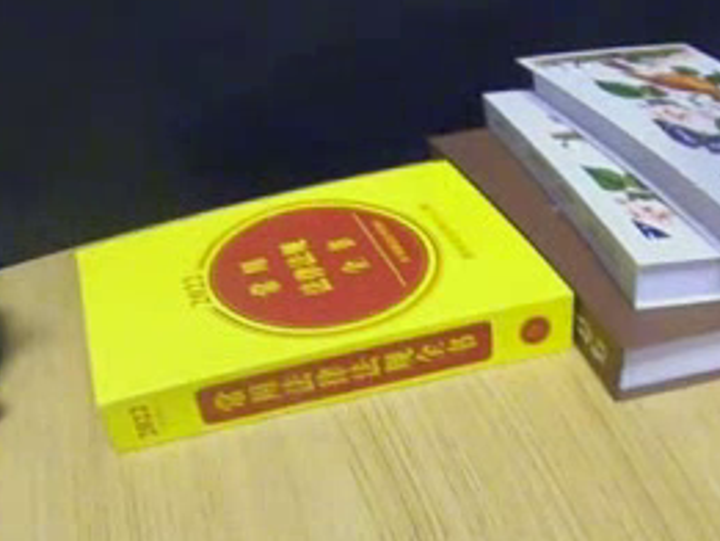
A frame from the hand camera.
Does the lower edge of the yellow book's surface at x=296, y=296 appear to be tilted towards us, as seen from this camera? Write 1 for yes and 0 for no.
1

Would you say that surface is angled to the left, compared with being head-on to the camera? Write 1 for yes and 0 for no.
1

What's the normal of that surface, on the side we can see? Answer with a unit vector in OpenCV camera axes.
x=-0.12, y=-0.81, z=-0.57

